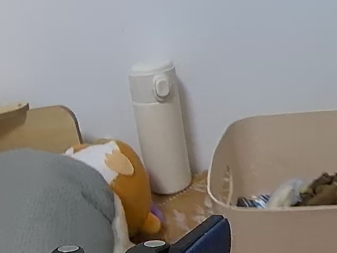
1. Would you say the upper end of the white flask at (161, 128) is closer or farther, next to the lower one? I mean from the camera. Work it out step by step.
Ends: upper (152, 61); lower (173, 194)
Axis, lower to upper (right, down, forward): x=-0.15, y=-0.92, z=-0.37
Result: closer
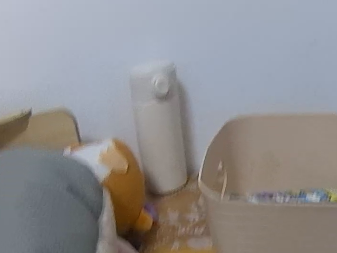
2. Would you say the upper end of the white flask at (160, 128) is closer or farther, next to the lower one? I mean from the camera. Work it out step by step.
Ends: upper (151, 63); lower (172, 193)
Axis, lower to upper (right, down, forward): x=-0.17, y=-0.93, z=-0.34
Result: closer
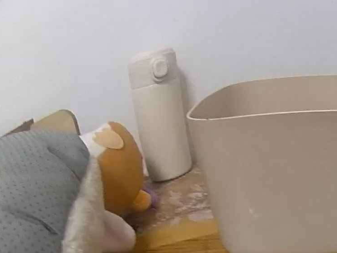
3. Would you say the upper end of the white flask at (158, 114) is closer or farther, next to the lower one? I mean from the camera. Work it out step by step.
Ends: upper (151, 50); lower (170, 178)
Axis, lower to upper (right, down, forward): x=-0.21, y=-0.95, z=-0.22
Result: closer
